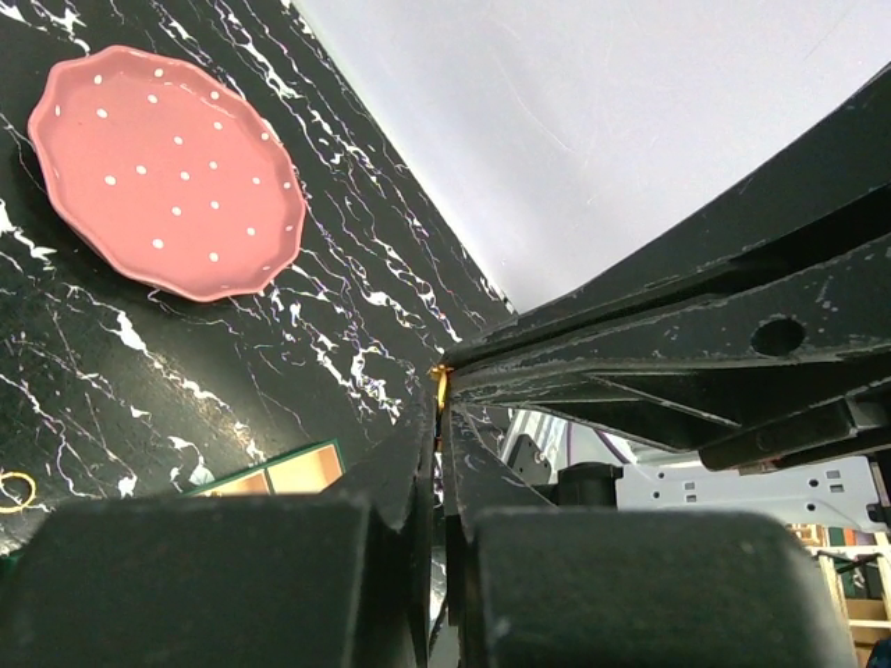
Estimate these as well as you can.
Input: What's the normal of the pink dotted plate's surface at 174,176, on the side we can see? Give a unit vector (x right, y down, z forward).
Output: (0.74, -0.26, -0.62)
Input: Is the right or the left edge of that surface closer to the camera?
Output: left
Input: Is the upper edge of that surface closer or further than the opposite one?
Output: further
